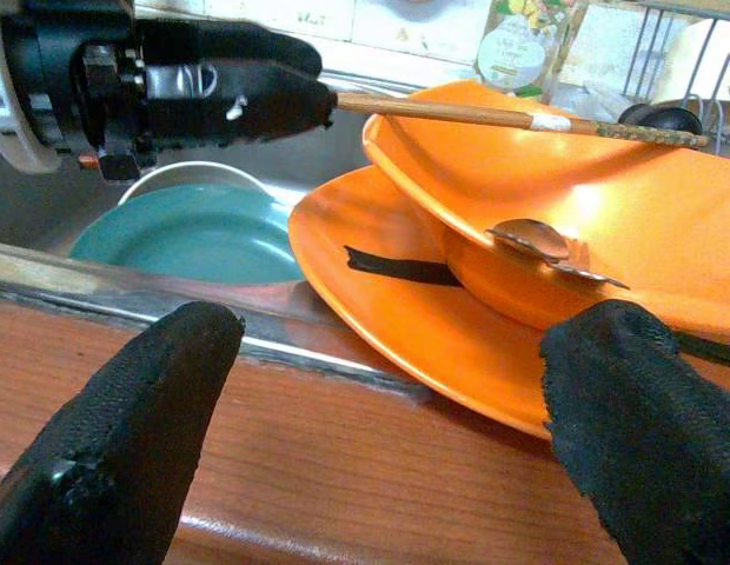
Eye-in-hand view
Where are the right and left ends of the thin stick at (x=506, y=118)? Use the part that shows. (x=708, y=140) and (x=337, y=101)
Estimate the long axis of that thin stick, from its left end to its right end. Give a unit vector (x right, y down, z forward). [0.95, -0.01, 0.31]
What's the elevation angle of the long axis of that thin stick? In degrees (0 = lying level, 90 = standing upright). 6 degrees
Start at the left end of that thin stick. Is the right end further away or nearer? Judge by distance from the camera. Further away
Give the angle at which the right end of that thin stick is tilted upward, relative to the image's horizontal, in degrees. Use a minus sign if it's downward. -6
